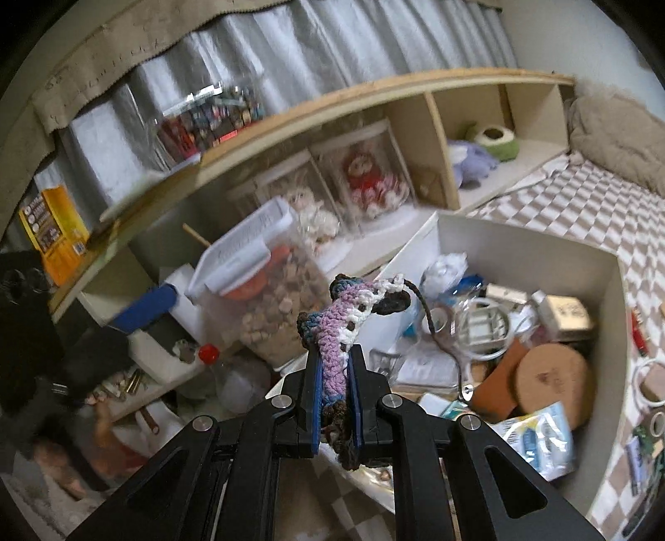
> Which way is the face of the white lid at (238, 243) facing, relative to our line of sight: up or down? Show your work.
Normal (right, down, forward): [-0.49, -0.73, -0.49]
Result: up
